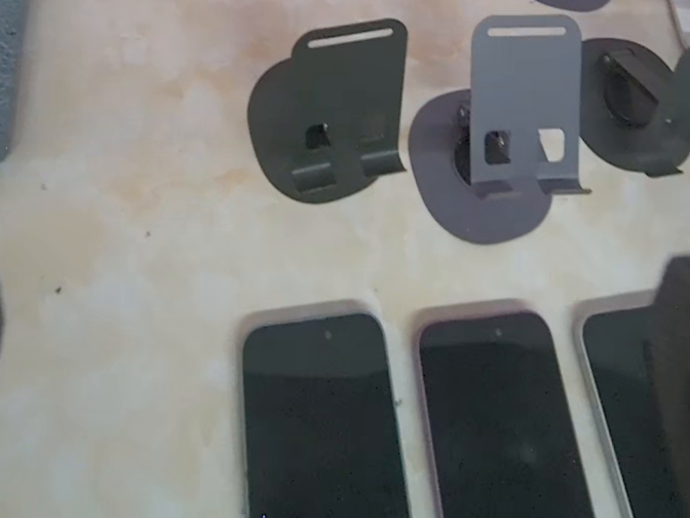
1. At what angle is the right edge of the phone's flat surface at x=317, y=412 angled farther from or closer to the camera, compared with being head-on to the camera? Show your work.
Normal (right, down, forward): x=0.16, y=-0.17, z=-0.97
Result: 7° farther
